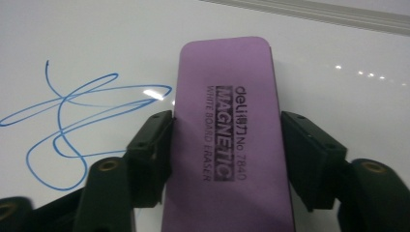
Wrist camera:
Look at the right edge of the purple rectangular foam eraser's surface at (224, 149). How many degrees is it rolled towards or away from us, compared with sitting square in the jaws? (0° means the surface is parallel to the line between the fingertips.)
Towards by 7 degrees.
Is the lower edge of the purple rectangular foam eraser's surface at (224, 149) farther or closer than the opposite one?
Closer.
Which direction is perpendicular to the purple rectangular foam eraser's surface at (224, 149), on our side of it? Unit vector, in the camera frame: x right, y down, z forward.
x=-0.12, y=-0.35, z=-0.93
